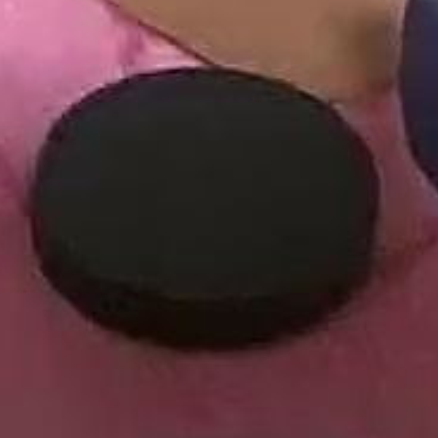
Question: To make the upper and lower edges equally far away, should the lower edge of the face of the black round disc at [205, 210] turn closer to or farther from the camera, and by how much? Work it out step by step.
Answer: Normal (right, down, forward): [0.09, -0.70, -0.71]
Result: turn it farther from the camera by 45°

